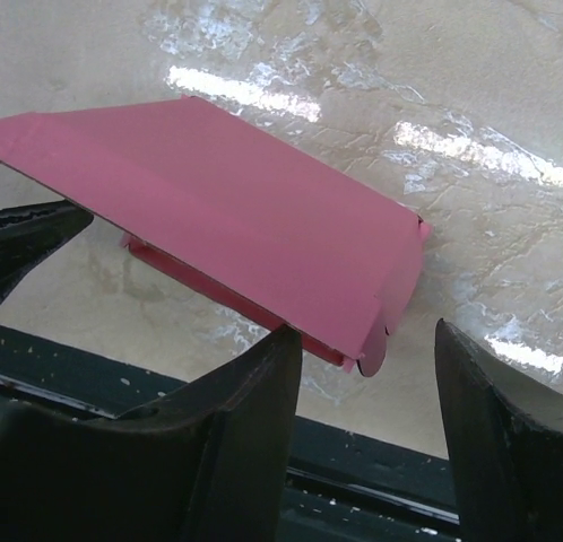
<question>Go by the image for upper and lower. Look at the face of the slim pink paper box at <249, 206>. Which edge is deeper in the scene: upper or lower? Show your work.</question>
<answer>Normal (right, down, forward): (0.32, -0.79, -0.52)
Result: The upper edge</answer>
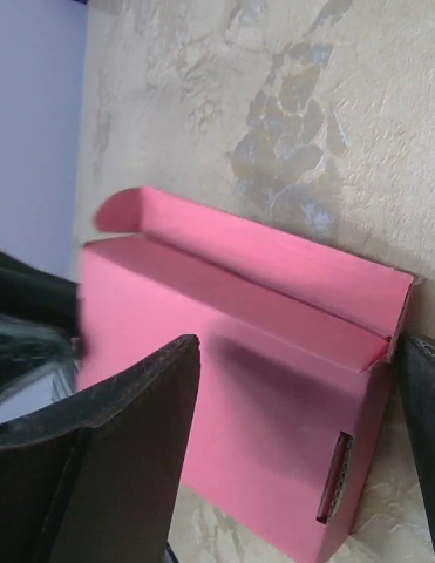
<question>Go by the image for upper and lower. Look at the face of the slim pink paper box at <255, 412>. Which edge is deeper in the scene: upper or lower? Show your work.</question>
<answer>Normal (right, down, forward): (-0.68, 0.20, -0.71)
Result: The lower edge</answer>
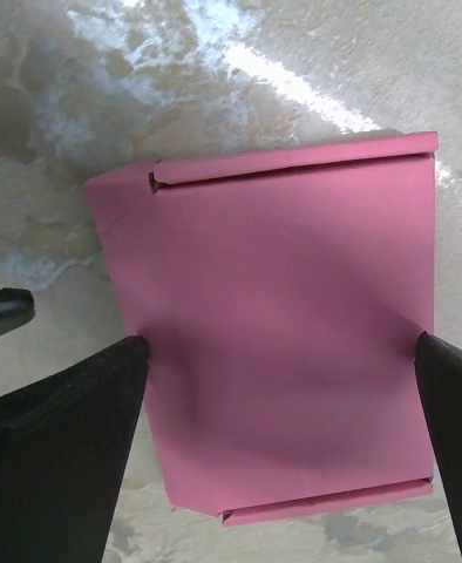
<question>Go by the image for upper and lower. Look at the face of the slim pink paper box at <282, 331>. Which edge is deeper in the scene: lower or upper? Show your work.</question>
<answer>Normal (right, down, forward): (-0.04, 0.31, -0.95)
Result: The lower edge</answer>
